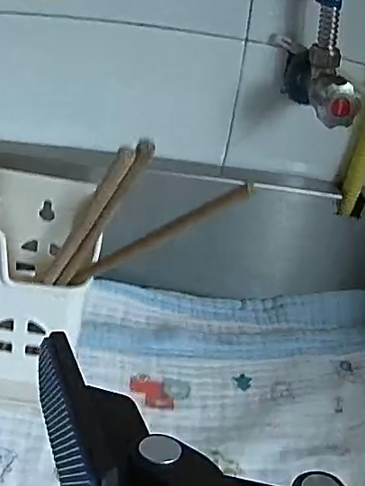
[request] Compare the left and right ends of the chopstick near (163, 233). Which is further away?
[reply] left
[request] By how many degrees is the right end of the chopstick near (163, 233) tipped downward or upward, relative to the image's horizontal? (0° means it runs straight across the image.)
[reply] up by 28°
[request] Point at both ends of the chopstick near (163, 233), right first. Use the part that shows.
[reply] (253, 184) and (72, 280)
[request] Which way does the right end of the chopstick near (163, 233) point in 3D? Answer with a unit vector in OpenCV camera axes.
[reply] x=0.70, y=-0.34, z=-0.63
